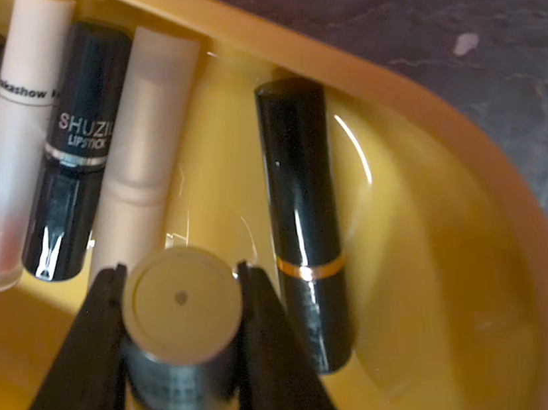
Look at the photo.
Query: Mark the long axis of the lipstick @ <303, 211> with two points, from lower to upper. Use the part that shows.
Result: <324, 373> and <286, 78>
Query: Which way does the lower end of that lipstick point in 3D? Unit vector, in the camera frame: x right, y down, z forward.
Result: (0.10, 0.90, 0.42)
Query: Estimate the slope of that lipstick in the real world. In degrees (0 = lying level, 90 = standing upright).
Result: 0 degrees
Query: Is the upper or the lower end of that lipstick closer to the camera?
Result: The upper end
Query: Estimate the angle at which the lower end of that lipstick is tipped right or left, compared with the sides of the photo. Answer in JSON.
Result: {"direction": "right", "degrees": 7}
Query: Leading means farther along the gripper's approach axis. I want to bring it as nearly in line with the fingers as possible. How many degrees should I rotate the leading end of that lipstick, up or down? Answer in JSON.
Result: {"turn": "down", "degrees": 69}
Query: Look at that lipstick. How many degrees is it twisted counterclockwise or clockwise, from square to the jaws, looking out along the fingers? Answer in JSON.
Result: {"direction": "counterclockwise", "degrees": 10}
